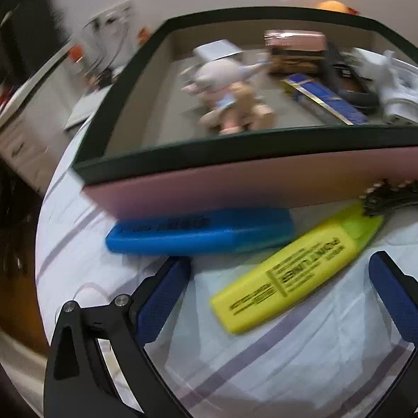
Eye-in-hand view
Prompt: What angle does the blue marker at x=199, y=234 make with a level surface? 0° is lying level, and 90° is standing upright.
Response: 1°

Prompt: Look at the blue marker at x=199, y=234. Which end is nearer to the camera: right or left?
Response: right

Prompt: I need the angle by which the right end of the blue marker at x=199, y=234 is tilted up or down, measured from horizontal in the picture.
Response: 4° up

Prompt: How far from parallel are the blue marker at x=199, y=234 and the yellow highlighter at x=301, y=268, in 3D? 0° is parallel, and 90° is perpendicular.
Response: 26°

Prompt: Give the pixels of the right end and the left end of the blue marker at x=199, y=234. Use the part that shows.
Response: x=293, y=224 and x=105, y=239

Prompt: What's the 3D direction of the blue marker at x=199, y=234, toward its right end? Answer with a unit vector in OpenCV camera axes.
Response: x=0.98, y=-0.10, z=-0.17

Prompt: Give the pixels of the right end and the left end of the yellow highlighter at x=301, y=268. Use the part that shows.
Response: x=377, y=208 and x=219, y=319

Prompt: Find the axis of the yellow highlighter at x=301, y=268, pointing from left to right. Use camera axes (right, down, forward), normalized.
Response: x=0.87, y=-0.49, z=0.00

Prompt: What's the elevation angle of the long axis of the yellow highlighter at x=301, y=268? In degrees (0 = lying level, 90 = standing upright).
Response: 1°

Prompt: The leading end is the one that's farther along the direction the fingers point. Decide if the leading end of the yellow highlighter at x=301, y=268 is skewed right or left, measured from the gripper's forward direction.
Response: right

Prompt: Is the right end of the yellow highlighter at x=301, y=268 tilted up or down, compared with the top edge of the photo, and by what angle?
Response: 35° up

